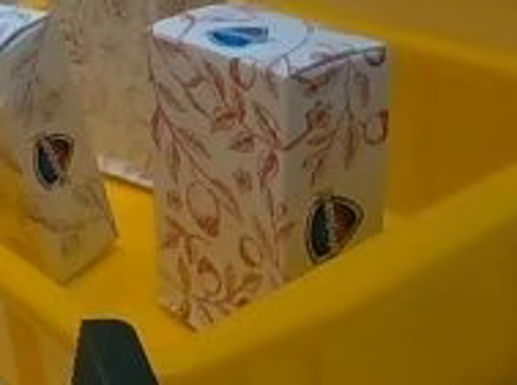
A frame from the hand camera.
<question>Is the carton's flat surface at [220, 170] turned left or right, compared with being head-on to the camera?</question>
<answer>left</answer>
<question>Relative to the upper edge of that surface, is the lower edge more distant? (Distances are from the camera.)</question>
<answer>yes</answer>
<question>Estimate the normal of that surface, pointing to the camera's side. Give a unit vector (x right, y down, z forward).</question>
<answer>[-0.76, 0.30, -0.57]</answer>
